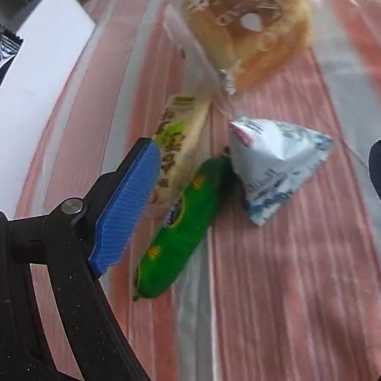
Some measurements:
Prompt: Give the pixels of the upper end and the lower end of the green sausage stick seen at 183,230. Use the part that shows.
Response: 229,156 and 137,302

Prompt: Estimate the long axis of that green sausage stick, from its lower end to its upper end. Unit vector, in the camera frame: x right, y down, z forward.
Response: (0.53, -0.85, 0.05)

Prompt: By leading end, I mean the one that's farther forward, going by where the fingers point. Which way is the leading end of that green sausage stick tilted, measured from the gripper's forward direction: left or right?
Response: Right.

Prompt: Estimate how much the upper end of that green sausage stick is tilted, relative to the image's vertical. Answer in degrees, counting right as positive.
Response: 32

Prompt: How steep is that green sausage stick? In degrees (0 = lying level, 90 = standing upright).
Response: 1°.

